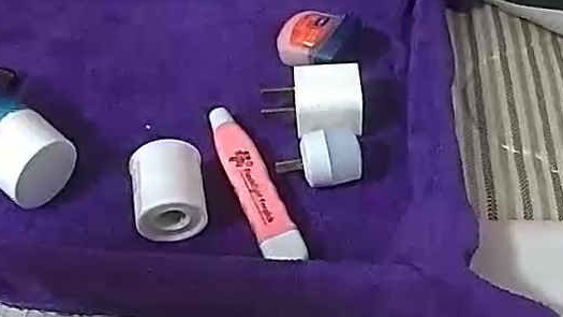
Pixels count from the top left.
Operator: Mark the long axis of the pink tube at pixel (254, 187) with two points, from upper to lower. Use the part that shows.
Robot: (216, 108) and (292, 266)
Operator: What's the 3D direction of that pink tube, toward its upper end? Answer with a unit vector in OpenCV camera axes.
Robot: x=-0.38, y=-0.71, z=0.59
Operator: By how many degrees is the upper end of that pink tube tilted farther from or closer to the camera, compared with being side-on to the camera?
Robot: 36° farther from the camera.
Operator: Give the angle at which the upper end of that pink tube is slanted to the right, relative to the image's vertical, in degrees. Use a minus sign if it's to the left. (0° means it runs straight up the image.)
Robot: -26
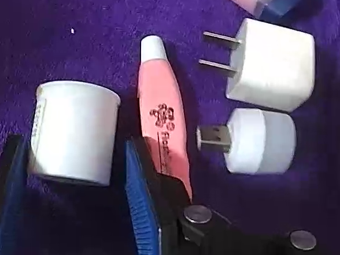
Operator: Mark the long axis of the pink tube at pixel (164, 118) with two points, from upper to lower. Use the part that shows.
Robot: (148, 36) and (176, 200)
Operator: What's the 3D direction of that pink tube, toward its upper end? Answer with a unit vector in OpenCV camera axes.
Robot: x=-0.18, y=-0.96, z=0.23
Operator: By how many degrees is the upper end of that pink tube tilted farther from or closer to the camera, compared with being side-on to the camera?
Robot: 16° farther from the camera.
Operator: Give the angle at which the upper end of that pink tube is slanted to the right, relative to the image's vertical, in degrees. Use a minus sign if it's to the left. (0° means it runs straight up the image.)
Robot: -10
